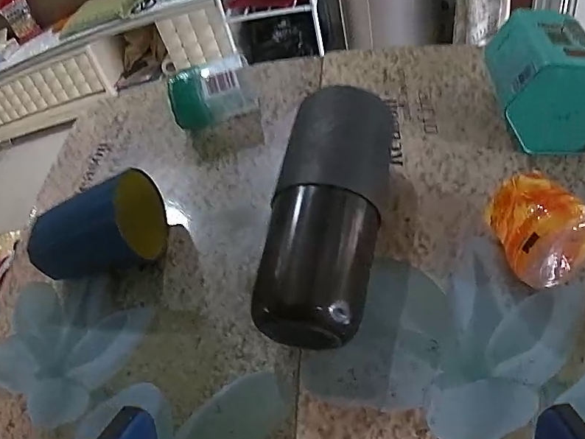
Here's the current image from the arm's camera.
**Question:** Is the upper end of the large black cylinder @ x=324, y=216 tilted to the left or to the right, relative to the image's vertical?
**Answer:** Right.

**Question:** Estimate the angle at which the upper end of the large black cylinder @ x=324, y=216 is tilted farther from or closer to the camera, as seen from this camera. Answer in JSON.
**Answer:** {"direction": "farther", "degrees": 31}

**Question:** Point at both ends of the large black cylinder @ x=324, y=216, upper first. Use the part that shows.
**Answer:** x=350, y=87 and x=300, y=347

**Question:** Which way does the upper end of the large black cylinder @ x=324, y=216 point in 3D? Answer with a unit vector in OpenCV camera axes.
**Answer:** [0.19, -0.87, 0.45]

